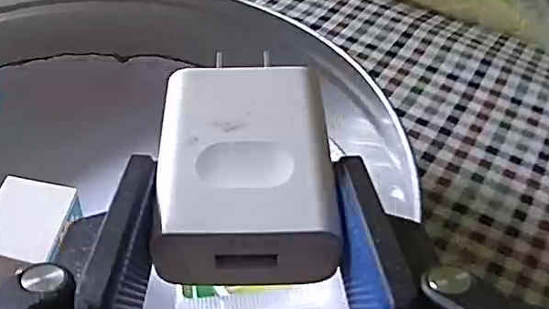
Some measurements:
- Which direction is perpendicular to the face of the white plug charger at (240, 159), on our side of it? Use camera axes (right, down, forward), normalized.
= [0.02, -0.59, -0.81]
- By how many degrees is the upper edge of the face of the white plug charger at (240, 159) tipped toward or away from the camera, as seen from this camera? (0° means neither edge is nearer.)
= away by 36 degrees
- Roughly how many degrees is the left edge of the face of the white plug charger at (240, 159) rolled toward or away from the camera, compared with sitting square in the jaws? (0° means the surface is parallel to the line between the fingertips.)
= away by 1 degree
